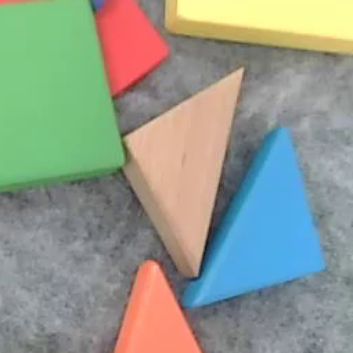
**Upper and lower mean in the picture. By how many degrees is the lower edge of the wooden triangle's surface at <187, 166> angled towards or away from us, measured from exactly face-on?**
13 degrees towards us

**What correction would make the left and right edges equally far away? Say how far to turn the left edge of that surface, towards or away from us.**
Turn it 28 degrees away from us

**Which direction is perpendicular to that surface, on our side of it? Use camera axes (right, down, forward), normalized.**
(0.44, -0.18, -0.88)

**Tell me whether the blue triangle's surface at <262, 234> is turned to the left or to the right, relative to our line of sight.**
To the right

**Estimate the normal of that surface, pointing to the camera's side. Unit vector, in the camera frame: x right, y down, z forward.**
(0.43, -0.20, -0.88)

